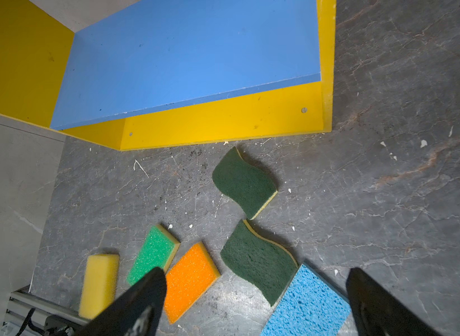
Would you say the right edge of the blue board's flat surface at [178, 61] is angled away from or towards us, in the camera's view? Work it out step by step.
Normal (right, down, forward): (-0.49, -0.21, -0.85)
Result: Towards
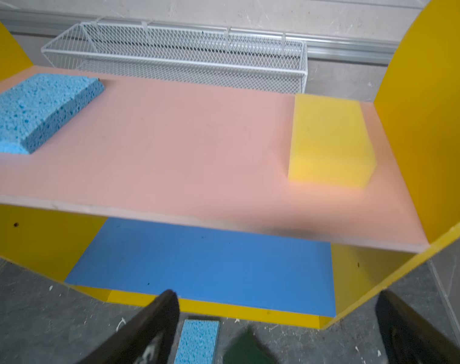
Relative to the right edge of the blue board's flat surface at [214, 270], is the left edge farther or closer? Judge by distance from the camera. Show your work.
Normal (right, down, forward): (-0.13, -0.65, -0.75)
Result: Farther
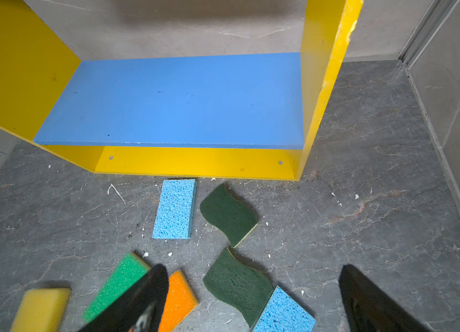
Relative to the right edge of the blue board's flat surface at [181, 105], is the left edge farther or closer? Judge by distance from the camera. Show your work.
Normal (right, down, forward): (-0.21, -0.42, -0.88)
Result: Farther
